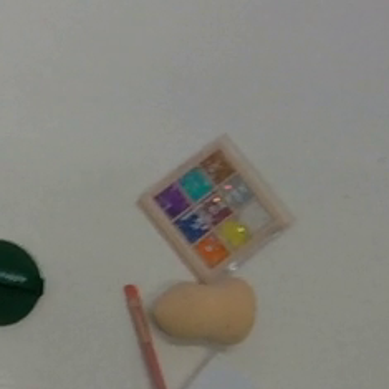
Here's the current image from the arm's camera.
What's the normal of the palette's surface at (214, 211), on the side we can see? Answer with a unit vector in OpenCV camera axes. (0.44, -0.41, -0.80)
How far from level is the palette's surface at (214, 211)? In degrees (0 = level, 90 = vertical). 2 degrees.
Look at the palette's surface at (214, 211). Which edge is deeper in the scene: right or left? The right edge.
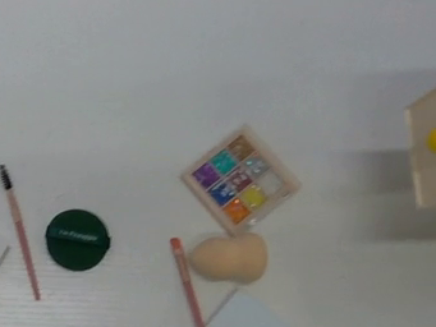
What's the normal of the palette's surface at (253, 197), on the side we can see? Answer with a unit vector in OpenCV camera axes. (0.34, -0.35, -0.87)
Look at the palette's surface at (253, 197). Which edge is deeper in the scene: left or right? The right edge.
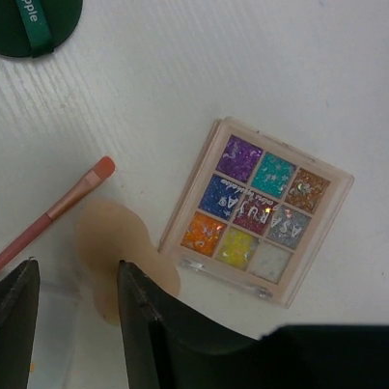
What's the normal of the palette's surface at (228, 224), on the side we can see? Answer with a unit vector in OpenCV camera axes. (0.37, 0.15, -0.92)
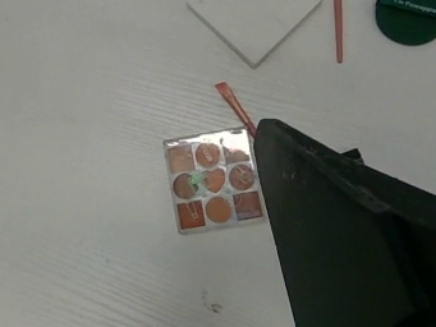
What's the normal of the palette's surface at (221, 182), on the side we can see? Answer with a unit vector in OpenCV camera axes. (-0.02, -0.08, -1.00)
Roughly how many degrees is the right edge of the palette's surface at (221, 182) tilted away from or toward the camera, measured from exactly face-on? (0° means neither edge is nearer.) 1 degree toward the camera.
